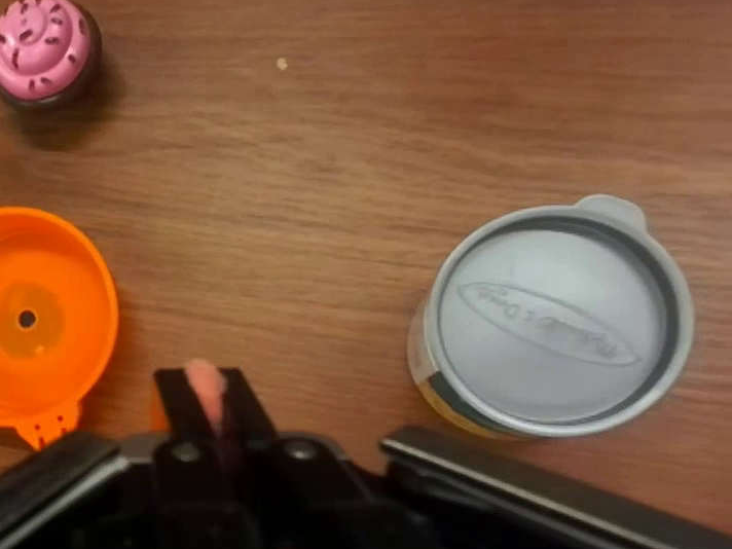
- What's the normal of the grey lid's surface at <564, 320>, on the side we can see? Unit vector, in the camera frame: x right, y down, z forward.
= (0.12, -0.10, -0.99)
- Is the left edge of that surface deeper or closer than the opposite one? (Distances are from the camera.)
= closer
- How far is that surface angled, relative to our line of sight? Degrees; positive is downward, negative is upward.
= -2
